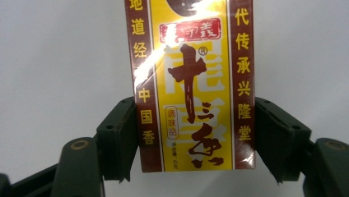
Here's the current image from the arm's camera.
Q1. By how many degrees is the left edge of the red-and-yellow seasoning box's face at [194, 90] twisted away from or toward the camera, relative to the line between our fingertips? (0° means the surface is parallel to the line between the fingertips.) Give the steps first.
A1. Normal (right, down, forward): (-0.09, 0.15, -0.98)
Line between the fingertips: (1.00, 0.00, 0.00)
Result: Away by 5°.

